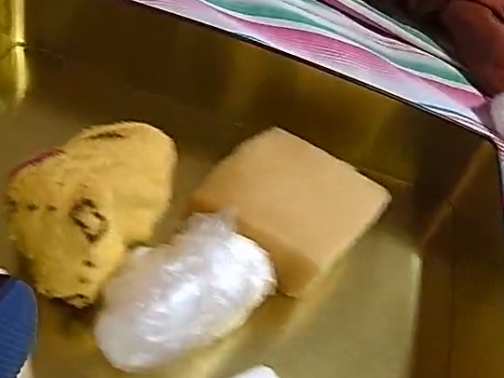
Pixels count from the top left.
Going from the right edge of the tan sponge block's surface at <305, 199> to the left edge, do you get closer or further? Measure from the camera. Closer.
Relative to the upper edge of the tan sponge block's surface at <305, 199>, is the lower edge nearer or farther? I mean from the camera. Nearer.
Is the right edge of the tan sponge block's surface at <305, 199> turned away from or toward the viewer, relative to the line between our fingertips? Away.
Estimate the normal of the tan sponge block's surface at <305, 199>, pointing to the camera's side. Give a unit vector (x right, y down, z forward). (0.22, -0.55, -0.80)
